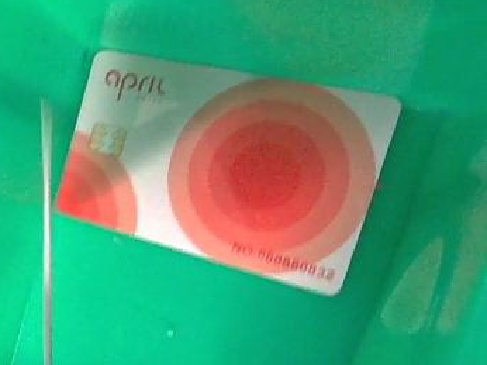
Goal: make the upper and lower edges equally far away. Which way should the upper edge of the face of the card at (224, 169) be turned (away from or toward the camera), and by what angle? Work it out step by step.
Normal (right, down, forward): x=-0.08, y=-0.08, z=-0.99
Result: Turn it toward the camera by 6 deg.
